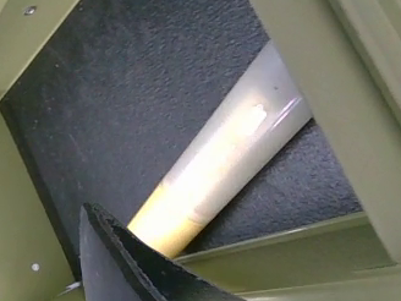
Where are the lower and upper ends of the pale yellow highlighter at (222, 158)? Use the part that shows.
(148, 245) and (304, 63)

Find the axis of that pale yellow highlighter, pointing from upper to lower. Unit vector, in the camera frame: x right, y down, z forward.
[-0.47, 0.62, 0.63]

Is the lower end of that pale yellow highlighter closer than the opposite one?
no

